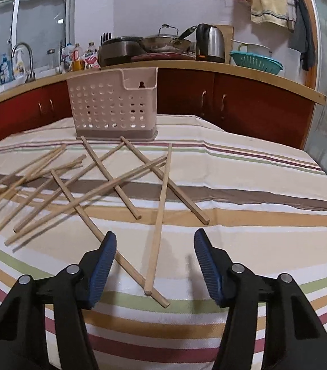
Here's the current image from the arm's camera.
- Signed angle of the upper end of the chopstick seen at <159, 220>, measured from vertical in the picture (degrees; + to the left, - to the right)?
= -9
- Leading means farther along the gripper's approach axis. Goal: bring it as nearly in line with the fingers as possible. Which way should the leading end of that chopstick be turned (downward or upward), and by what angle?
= Turn it down by 27 degrees.
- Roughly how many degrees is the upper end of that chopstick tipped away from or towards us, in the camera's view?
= Away by 49 degrees.
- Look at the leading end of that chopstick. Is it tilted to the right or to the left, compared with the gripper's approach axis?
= Right.
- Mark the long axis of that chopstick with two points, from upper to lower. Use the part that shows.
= <170, 144> and <147, 295>
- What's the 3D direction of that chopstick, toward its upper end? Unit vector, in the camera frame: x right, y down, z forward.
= (0.10, -0.63, 0.77)
